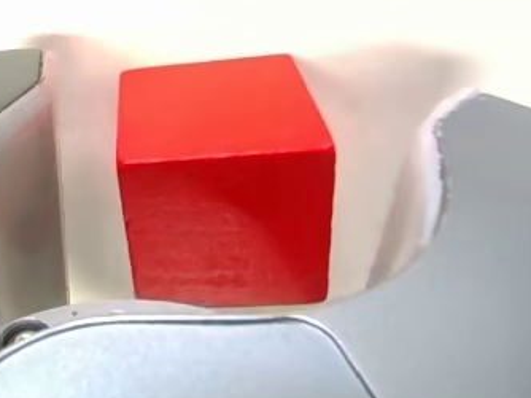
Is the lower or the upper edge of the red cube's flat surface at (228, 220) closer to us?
Upper
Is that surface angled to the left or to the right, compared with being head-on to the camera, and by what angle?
Right by 9 degrees
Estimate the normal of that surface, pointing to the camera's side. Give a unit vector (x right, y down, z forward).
(0.18, 0.55, -0.81)
